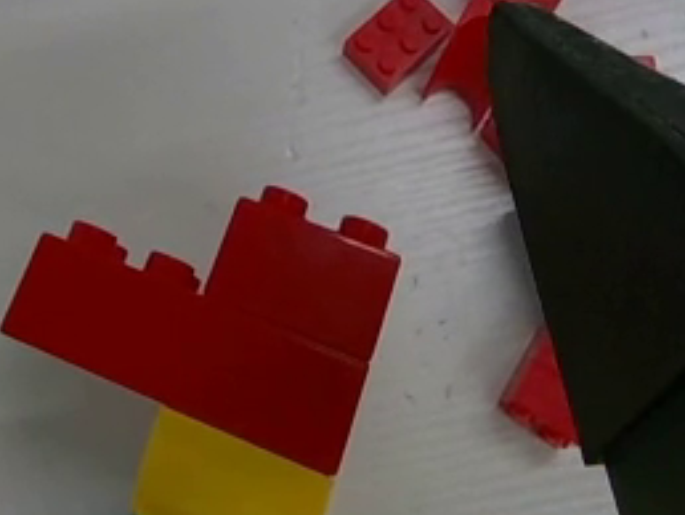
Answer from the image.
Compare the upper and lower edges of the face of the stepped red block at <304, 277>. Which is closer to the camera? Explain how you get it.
Normal (right, down, forward): [0.06, -0.20, -0.98]
Result: lower
